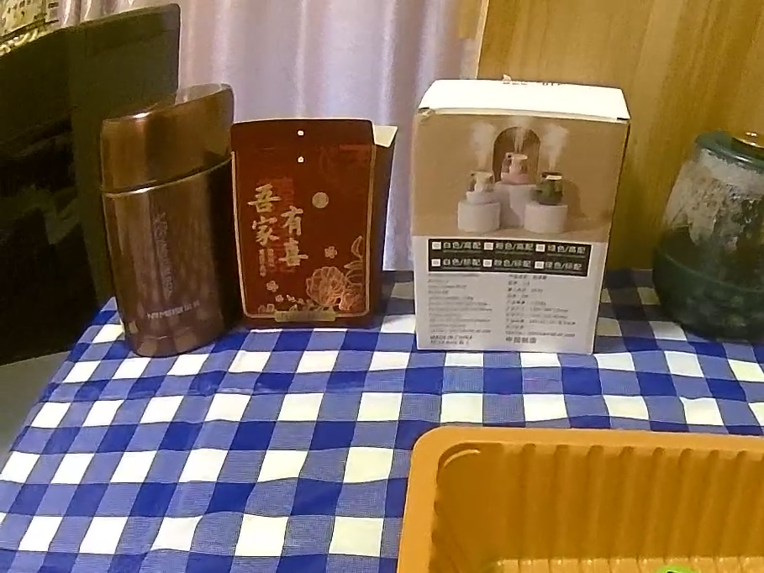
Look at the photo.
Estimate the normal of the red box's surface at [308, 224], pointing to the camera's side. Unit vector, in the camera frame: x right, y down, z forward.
x=-0.13, y=0.45, z=-0.89
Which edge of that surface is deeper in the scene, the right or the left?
The left edge.
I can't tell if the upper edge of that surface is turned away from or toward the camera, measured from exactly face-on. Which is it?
Toward the camera.
